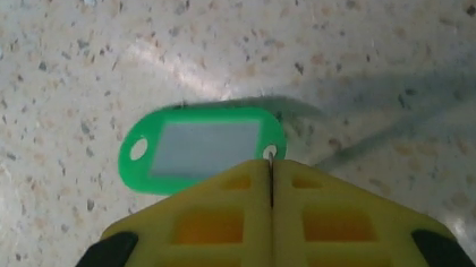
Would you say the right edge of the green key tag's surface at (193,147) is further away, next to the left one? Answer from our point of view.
No

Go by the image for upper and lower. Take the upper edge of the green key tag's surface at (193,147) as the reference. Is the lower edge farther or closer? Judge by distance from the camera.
Closer

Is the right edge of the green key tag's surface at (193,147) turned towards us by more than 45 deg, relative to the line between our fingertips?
No

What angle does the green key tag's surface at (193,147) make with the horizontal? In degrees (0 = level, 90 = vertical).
31 deg

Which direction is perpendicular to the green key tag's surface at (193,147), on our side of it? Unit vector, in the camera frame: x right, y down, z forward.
x=-0.49, y=-0.19, z=-0.85

